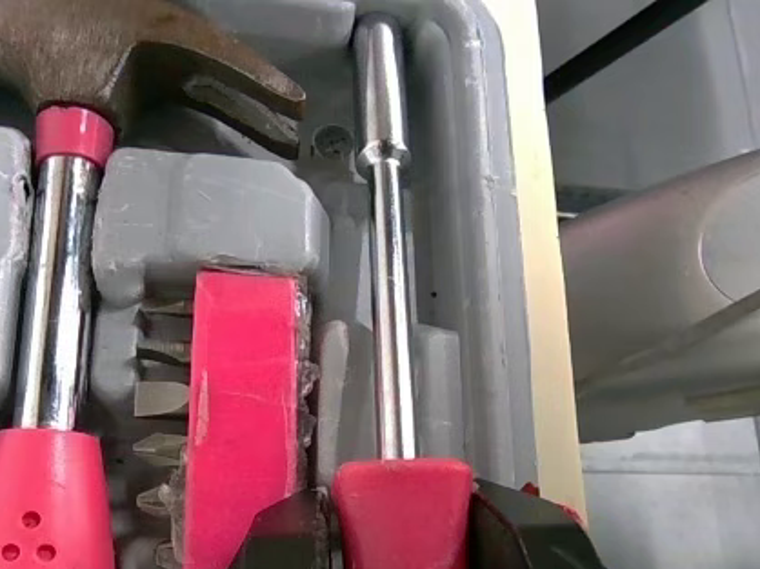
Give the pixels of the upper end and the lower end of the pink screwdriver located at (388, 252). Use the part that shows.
(375, 18) and (399, 458)
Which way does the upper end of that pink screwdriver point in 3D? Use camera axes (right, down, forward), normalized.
(-0.05, -0.86, 0.51)
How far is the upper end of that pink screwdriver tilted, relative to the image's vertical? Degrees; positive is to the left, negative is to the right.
3
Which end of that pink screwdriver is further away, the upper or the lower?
the upper end
